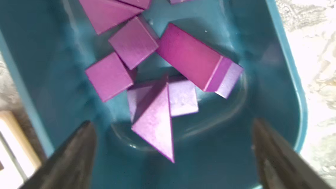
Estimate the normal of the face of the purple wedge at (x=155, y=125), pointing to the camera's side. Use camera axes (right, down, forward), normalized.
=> x=-0.02, y=0.40, z=-0.91
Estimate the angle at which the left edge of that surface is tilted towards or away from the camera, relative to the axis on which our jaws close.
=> Towards by 1°.
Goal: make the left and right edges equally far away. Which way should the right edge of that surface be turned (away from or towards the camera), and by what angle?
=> Turn it away from the camera by 4°.
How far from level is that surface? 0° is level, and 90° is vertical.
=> 2°.
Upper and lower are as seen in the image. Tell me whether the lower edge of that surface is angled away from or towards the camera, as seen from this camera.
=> Away.
